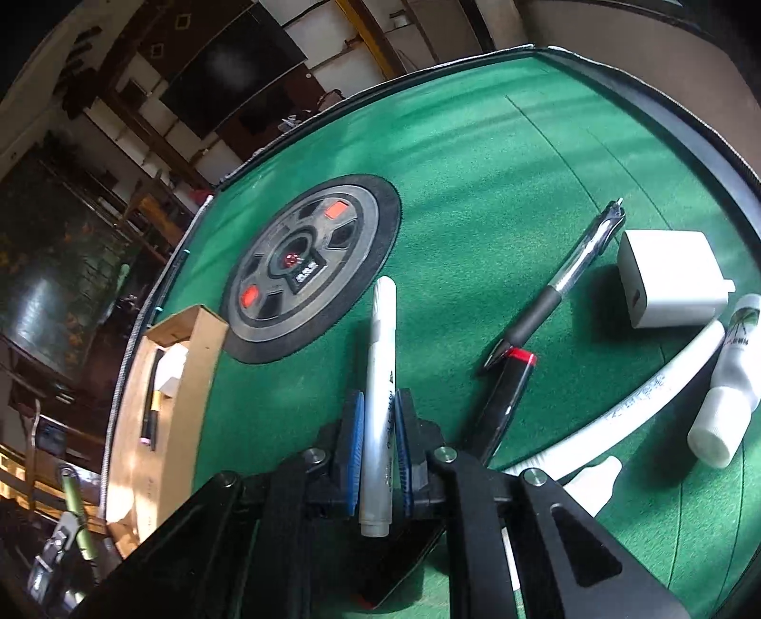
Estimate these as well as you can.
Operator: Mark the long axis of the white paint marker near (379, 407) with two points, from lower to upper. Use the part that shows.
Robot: (372, 537) and (386, 276)
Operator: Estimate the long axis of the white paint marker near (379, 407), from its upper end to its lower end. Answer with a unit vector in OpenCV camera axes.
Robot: (-0.05, 0.75, -0.66)
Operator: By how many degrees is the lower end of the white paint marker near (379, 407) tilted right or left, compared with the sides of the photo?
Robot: Left by 3°
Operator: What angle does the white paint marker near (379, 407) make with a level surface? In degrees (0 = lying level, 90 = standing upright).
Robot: 8°
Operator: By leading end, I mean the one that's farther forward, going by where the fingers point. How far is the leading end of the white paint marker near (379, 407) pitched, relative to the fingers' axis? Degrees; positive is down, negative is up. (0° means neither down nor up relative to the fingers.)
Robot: -36
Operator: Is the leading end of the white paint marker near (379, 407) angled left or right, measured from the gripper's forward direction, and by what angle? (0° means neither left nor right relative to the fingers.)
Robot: Right by 3°
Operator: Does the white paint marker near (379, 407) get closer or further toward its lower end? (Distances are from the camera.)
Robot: Closer
